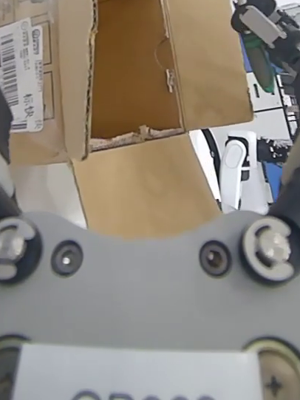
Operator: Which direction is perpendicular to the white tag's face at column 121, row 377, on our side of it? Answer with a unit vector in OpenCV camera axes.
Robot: (0.04, -0.42, -0.91)
